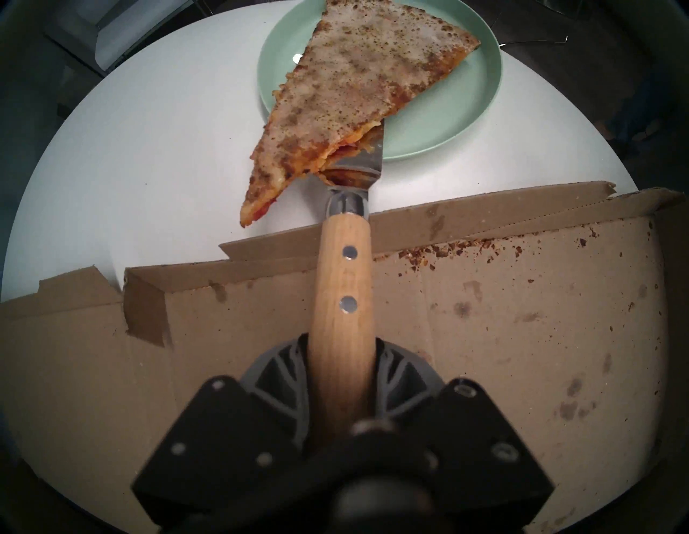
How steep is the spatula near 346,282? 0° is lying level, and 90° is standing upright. 23 deg
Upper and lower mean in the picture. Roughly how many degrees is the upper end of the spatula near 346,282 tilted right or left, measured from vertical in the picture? 3 deg right
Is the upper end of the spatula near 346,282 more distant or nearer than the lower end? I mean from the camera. more distant
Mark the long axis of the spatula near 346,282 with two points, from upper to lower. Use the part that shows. 354,123 and 337,449
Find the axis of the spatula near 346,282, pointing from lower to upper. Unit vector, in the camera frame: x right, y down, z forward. x=0.05, y=-0.88, z=0.48
